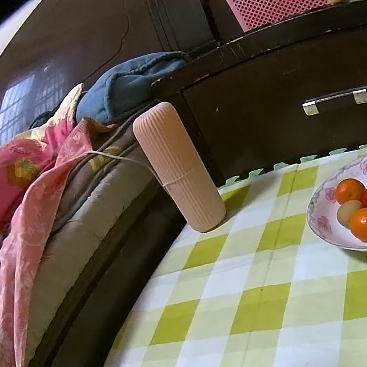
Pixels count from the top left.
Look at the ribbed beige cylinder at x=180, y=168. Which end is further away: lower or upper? The lower end
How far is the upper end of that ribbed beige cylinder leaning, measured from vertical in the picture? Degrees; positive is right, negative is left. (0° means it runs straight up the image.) -30
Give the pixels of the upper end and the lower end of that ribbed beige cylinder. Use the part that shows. x=147, y=110 and x=215, y=226
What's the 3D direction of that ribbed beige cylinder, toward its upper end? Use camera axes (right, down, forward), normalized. [-0.51, -0.80, -0.32]
